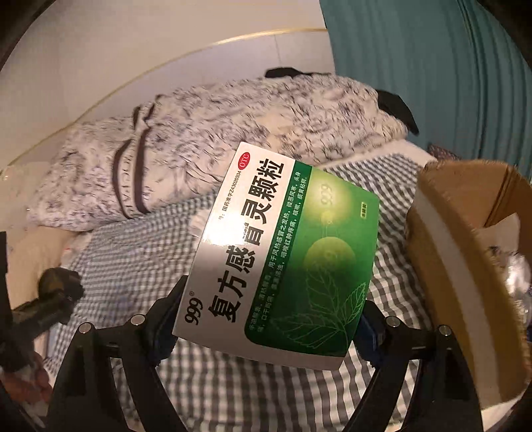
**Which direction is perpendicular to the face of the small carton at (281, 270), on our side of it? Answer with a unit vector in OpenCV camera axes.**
x=0.10, y=-0.30, z=-0.95

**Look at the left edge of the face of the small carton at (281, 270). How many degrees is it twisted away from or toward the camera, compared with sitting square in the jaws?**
toward by 5°

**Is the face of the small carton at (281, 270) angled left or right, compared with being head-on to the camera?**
right

